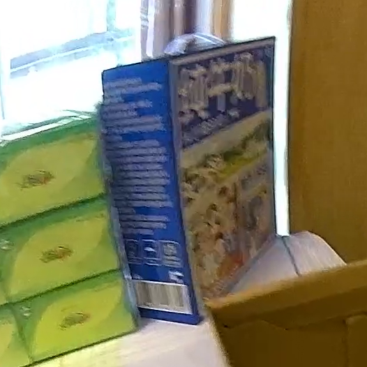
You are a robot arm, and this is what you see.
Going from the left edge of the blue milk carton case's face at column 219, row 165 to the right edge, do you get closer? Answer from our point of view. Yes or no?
No.
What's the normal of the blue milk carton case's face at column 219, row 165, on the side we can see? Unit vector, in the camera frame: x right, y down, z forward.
x=0.82, y=0.04, z=-0.57
